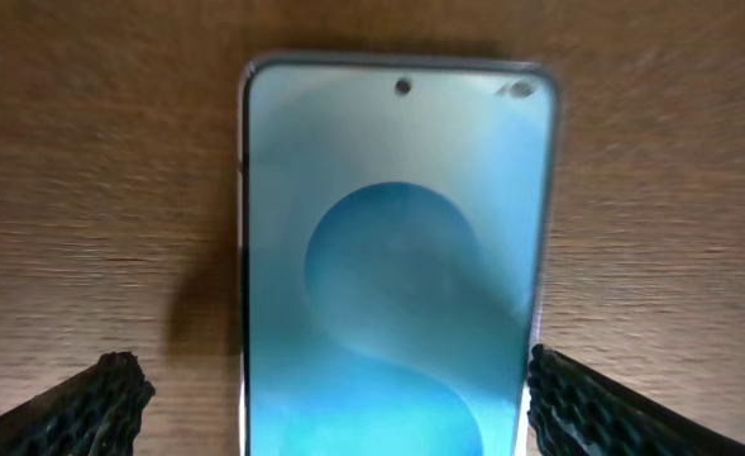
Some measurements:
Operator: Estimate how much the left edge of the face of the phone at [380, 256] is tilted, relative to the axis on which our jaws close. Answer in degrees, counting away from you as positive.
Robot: -2
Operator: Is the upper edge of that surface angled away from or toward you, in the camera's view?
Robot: toward me
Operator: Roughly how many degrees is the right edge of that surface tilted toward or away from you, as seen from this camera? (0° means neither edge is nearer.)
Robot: away from me by 8°
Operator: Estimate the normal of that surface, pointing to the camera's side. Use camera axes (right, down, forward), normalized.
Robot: x=0.11, y=0.12, z=-0.99
